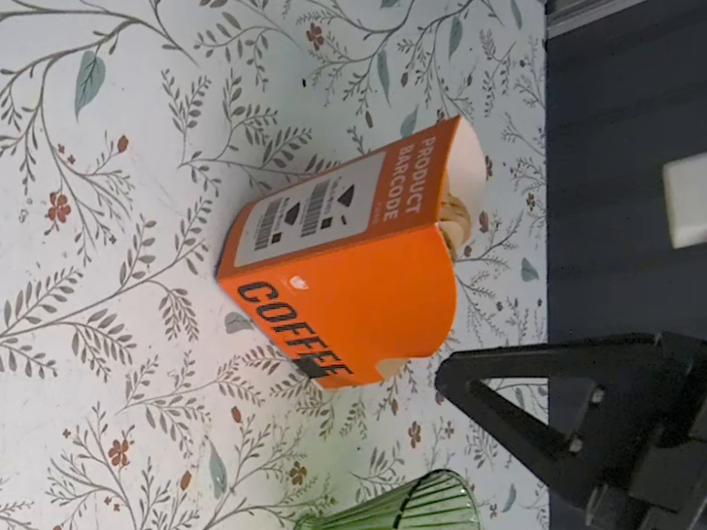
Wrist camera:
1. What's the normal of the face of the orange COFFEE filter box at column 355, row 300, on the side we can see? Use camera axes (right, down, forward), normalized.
[-0.23, 0.74, -0.63]
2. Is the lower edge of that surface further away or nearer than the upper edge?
further away
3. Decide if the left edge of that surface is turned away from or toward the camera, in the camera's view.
away from the camera
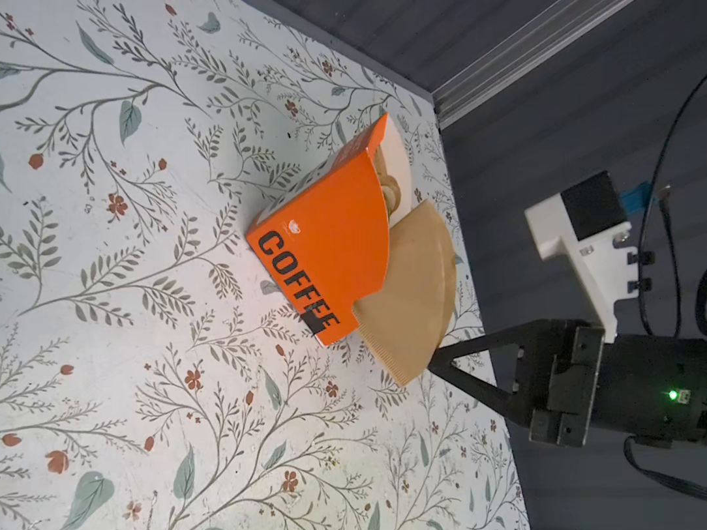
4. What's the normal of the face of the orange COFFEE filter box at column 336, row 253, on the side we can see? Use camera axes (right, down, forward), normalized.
[-0.29, 0.53, -0.80]
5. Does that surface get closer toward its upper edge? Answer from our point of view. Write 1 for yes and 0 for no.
1
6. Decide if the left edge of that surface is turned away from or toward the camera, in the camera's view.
away from the camera
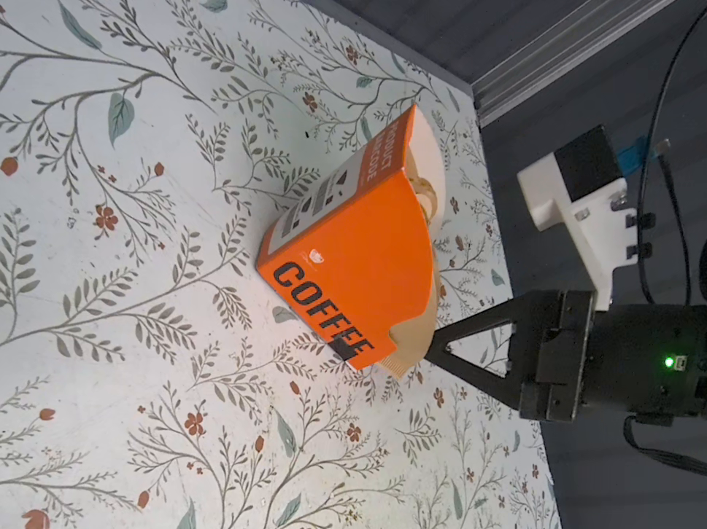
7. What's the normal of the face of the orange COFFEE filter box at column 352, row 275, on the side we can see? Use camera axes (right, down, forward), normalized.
[-0.21, 0.65, -0.73]
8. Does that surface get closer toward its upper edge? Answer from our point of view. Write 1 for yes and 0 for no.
1
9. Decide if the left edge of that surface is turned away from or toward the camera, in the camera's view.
away from the camera
